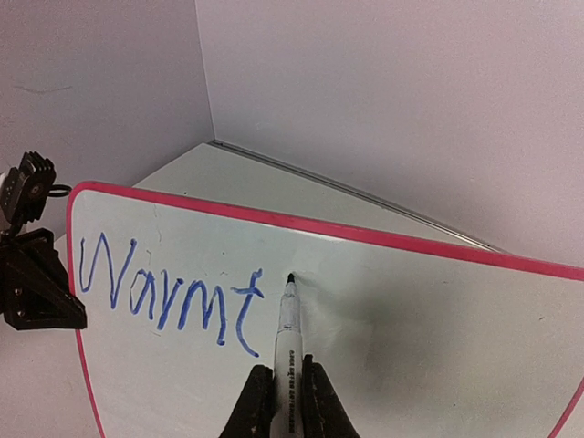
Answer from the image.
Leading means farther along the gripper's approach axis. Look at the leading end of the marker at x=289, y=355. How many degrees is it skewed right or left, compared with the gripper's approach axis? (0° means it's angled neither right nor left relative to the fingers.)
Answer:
Right by 1°
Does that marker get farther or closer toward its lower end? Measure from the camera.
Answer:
Closer
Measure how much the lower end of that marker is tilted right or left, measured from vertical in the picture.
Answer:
Left by 1°
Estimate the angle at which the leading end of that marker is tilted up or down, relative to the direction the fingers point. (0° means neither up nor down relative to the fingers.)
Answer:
Down by 11°
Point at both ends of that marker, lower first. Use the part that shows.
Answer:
x=287, y=437 and x=290, y=274
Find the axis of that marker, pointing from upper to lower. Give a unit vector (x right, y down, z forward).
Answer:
[0.00, 0.27, -0.96]
